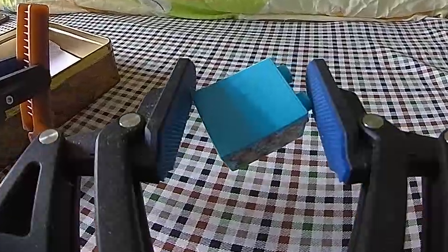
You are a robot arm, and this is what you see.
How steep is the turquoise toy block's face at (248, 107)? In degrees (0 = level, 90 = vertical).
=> 26 degrees
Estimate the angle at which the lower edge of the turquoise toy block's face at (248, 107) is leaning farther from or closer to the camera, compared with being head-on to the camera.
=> closer to the camera by 24 degrees
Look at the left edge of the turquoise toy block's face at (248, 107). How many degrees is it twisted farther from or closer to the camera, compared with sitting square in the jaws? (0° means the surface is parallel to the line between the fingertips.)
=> farther from the camera by 1 degree
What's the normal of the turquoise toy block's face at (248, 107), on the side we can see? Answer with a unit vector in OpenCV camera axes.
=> [-0.09, -0.35, -0.93]
